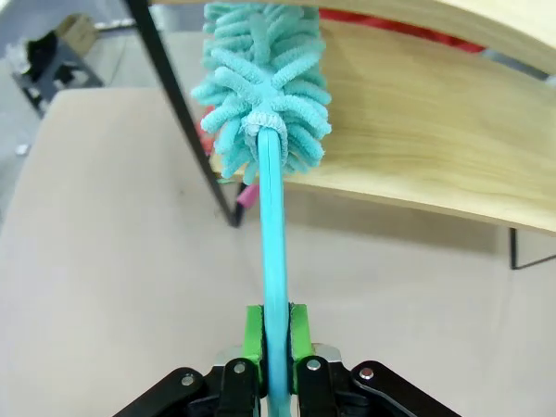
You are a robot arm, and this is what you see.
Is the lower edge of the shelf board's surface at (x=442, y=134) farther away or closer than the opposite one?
Closer.
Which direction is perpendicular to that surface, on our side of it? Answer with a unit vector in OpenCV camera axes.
[-0.02, -0.31, -0.95]
